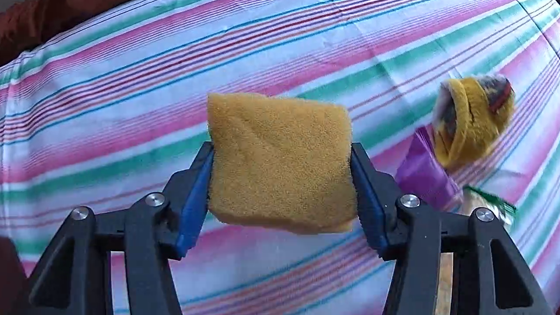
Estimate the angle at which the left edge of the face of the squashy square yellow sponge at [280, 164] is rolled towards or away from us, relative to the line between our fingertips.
0°
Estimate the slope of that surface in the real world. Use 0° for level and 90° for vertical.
2°
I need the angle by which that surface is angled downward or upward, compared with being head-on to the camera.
Upward by 14°
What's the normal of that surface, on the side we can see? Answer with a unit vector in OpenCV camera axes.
(0.01, -0.27, -0.96)
